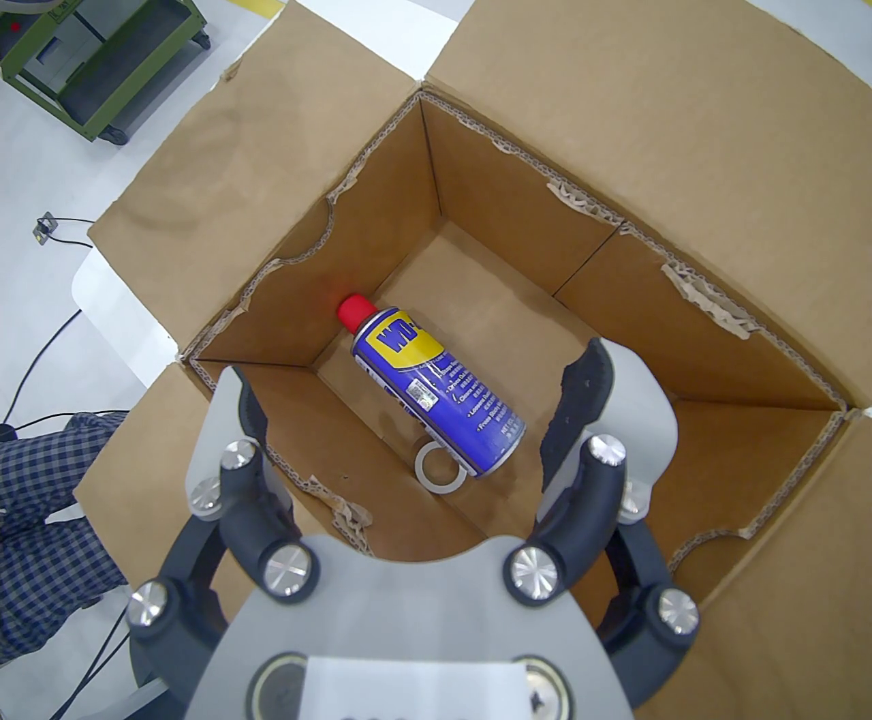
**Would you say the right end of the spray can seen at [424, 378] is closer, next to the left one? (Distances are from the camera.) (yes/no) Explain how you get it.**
Ends: right [507, 458]; left [344, 301]
Axis, left to right (right, down, forward): x=0.72, y=0.68, z=-0.15
Result: Yes.

